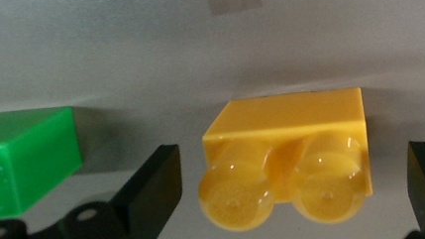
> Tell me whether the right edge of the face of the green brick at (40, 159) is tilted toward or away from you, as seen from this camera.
Away from me.
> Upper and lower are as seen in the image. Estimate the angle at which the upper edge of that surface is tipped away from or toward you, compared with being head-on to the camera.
3° away from me.
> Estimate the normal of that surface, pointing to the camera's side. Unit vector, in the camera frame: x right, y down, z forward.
[0.93, -0.10, -0.35]
